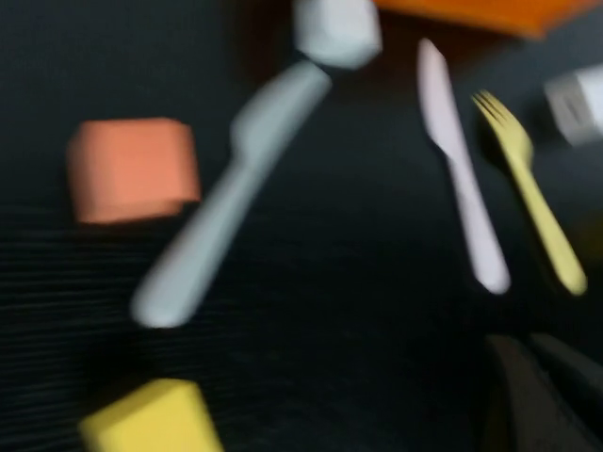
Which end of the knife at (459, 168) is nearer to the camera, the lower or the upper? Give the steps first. Ends: upper (419, 41); lower (499, 293)
Axis, lower to upper (right, down, forward): [-0.26, -0.95, 0.14]
Result: lower
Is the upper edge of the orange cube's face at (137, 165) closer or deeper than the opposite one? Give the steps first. Normal (right, down, forward): [0.49, -0.23, -0.84]
Result: deeper
